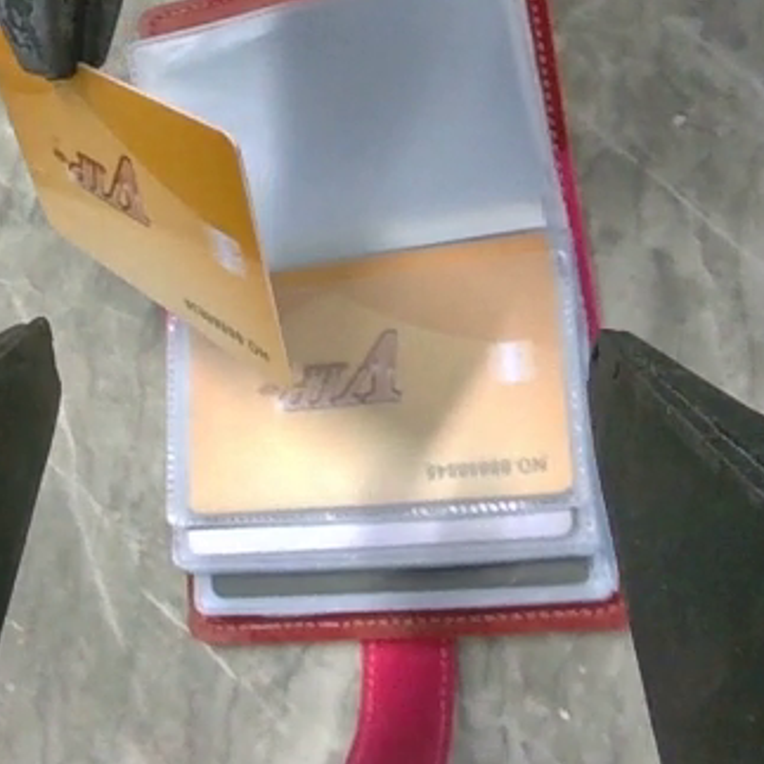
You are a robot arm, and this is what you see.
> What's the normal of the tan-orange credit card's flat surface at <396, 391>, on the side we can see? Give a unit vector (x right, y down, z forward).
x=-0.31, y=-0.13, z=-0.94
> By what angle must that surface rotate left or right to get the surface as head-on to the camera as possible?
turn it right by 17°
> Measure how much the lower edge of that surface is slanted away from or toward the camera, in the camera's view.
toward by 7°
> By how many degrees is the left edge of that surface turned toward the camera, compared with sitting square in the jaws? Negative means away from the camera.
-19
